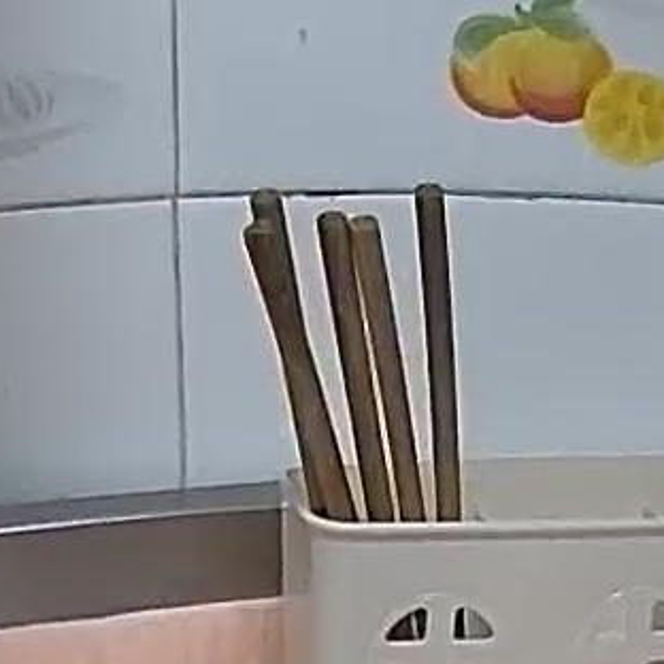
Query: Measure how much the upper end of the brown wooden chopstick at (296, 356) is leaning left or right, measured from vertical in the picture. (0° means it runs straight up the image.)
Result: left by 14 deg
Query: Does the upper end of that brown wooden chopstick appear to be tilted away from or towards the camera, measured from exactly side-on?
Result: towards
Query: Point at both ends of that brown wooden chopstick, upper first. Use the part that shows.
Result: (254, 190) and (336, 523)
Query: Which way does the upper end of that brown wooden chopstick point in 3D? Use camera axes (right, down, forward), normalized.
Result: x=-0.17, y=-0.81, z=-0.55
